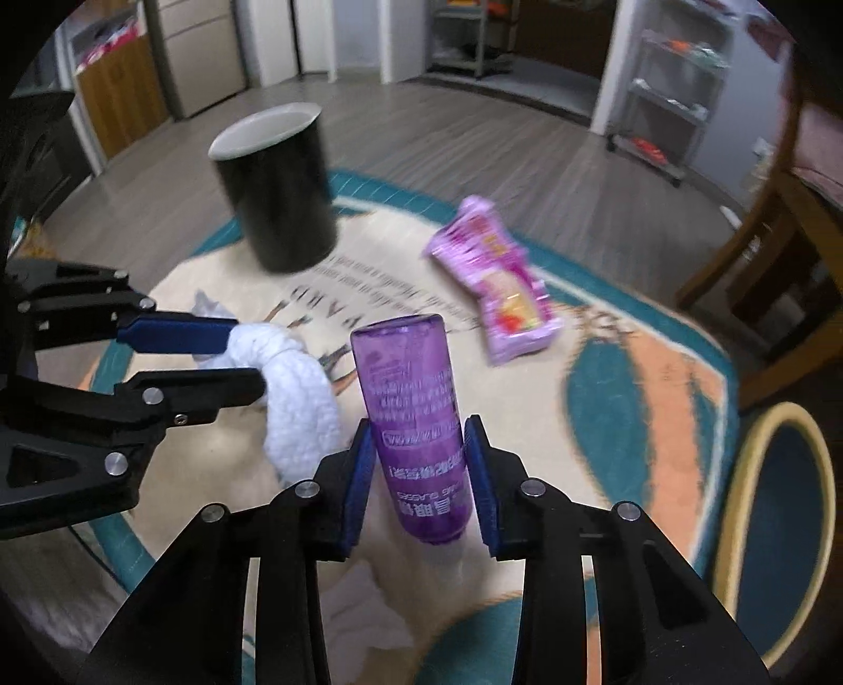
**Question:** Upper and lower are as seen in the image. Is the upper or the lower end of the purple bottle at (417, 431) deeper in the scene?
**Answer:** the lower end

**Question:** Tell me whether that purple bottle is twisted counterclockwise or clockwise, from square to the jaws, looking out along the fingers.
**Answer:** counterclockwise

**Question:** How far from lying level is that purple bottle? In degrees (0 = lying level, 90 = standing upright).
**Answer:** 38 deg

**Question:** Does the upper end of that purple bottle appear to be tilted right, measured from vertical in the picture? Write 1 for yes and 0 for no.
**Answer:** 0

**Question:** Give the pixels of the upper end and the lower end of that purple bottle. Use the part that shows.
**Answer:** (396, 318) and (439, 543)

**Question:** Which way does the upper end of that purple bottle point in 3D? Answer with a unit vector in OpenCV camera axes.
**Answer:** [-0.16, -0.98, -0.12]

